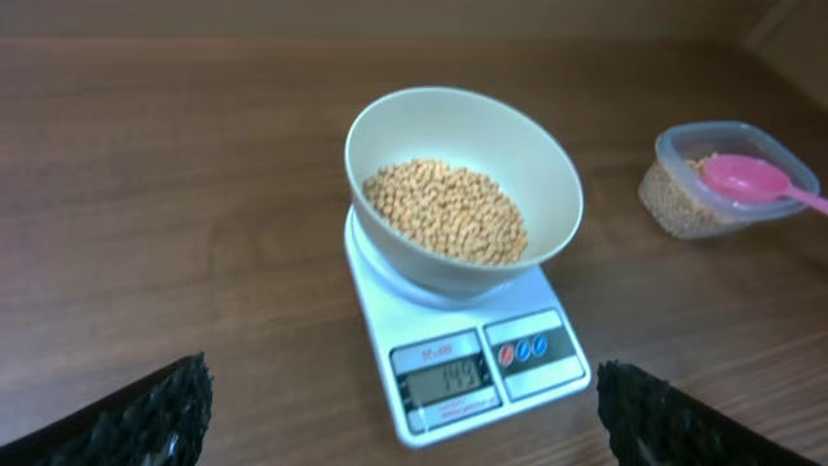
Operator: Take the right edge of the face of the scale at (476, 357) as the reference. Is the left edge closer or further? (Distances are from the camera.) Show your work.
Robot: Normal (right, down, forward): x=0.23, y=-0.48, z=-0.84
Result: Closer.
